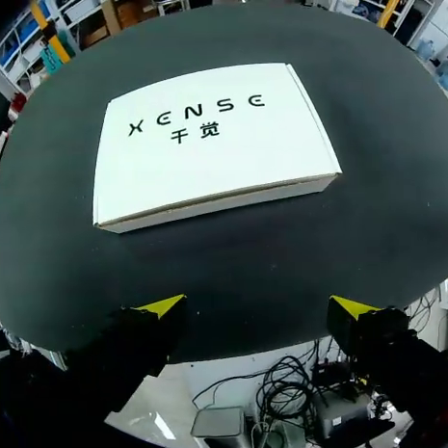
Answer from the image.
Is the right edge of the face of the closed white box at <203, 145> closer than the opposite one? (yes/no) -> Yes
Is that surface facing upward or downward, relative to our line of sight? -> Up
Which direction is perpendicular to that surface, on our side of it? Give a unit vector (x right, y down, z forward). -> x=-0.10, y=-0.18, z=-0.98
